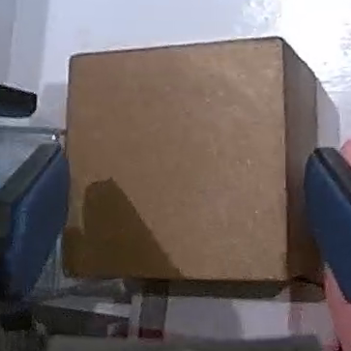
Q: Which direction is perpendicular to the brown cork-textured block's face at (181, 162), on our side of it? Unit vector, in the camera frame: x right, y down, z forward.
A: (-0.38, -0.09, -0.92)
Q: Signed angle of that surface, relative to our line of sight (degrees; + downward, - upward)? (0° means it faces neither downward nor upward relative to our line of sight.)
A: -7
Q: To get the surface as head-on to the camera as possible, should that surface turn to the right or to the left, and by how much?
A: Turn it right by 22°.
